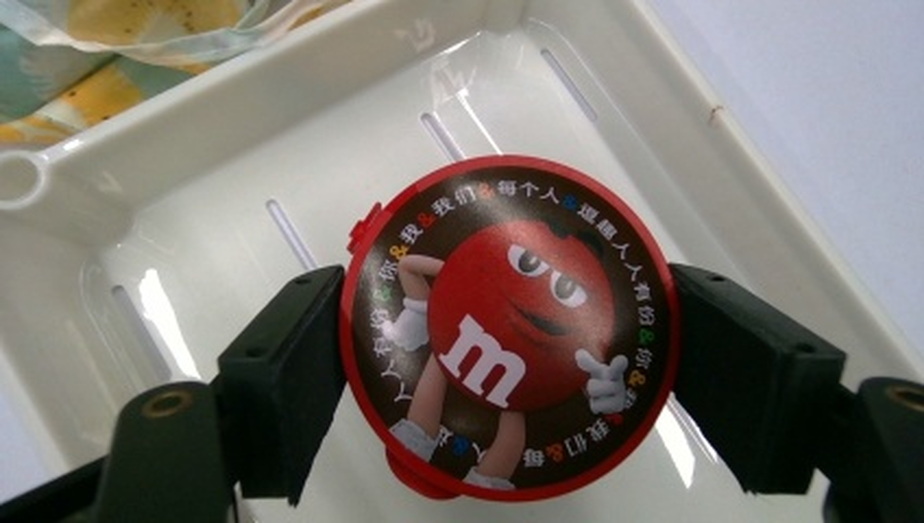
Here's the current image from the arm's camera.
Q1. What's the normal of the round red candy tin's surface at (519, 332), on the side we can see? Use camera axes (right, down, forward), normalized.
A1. (0.02, -0.14, -0.99)

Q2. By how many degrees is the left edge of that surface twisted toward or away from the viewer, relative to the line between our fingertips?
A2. 0°.

